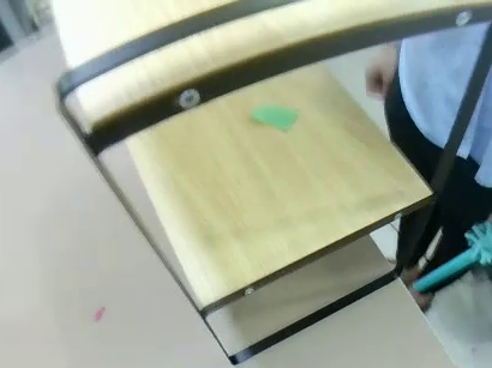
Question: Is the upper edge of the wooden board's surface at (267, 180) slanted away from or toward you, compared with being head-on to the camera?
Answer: away

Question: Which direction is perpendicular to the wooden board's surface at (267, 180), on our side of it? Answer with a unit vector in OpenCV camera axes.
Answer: x=-0.12, y=-0.59, z=-0.80

